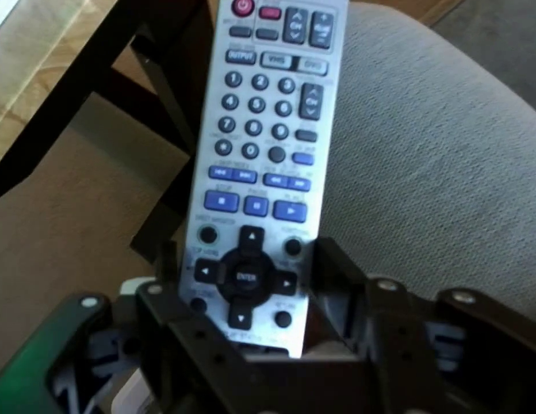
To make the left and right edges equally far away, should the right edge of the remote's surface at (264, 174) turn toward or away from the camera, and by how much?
Turn it toward the camera by 9 degrees.
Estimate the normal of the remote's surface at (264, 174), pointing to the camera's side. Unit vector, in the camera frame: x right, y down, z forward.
[0.17, -0.06, -0.98]
